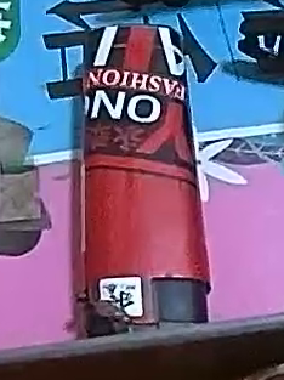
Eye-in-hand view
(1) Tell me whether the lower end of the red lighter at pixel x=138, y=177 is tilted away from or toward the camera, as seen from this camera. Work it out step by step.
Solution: Ends: lower x=145, y=332; upper x=136, y=23
Axis, upper to lower (right, down, forward): [0.03, 0.82, -0.57]
Result: Toward the camera.
